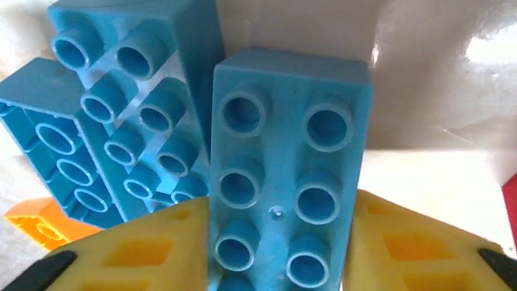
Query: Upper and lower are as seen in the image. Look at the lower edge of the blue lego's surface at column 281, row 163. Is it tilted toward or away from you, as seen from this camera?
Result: Away.
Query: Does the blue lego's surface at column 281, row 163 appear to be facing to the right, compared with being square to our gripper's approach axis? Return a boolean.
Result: False
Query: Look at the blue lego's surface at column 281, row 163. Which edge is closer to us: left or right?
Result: Right.
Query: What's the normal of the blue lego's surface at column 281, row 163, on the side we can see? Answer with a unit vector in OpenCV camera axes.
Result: [-0.25, 0.46, -0.85]
